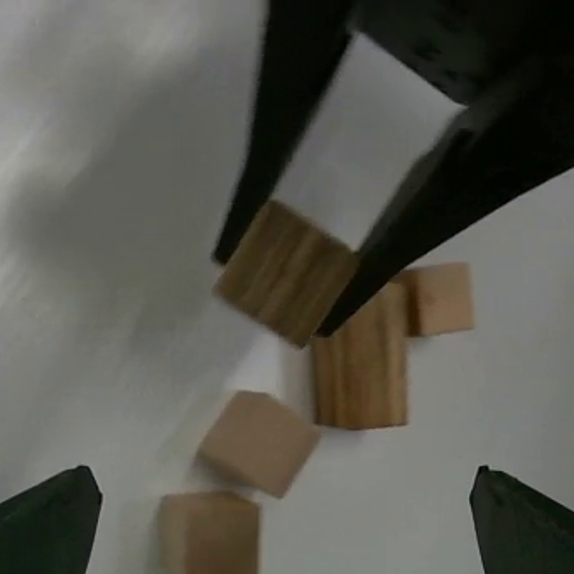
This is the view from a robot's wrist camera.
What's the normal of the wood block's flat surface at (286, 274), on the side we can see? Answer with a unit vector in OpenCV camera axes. x=-0.05, y=0.11, z=-0.99
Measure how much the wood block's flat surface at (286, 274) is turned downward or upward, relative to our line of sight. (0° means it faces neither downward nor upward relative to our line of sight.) 6° downward
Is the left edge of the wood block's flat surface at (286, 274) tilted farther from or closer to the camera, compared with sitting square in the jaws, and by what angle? 1° farther from the camera
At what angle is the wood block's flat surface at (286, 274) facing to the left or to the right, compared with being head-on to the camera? 3° to the left
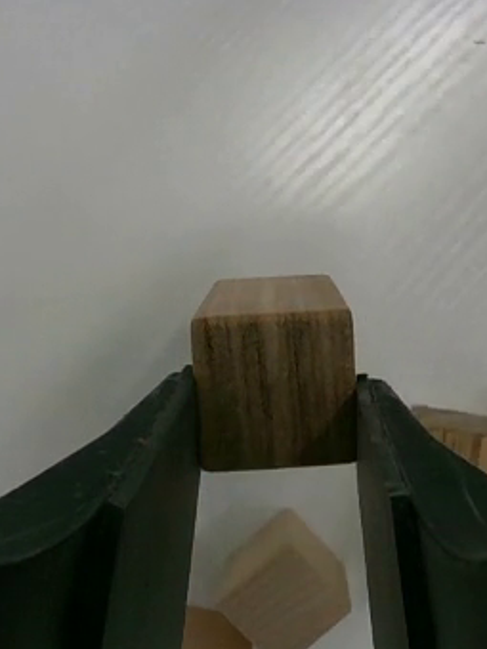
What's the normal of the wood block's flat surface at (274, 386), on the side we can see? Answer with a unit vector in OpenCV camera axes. x=-0.03, y=0.21, z=-0.98
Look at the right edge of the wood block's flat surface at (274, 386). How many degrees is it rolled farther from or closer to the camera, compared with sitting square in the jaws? 3° farther from the camera
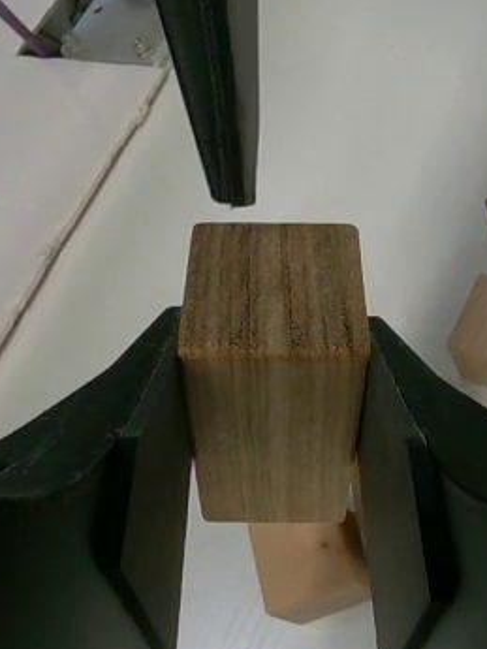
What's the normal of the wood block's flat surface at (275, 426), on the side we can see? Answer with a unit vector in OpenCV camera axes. x=-0.03, y=0.77, z=-0.63
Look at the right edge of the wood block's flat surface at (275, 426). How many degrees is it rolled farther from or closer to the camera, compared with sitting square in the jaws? 0°
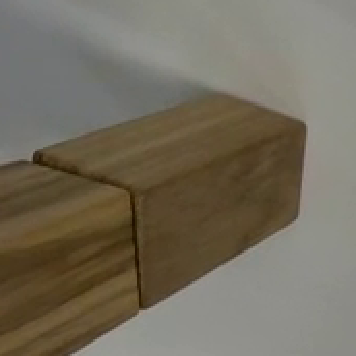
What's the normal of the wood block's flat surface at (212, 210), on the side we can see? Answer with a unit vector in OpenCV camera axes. x=0.76, y=0.29, z=-0.58
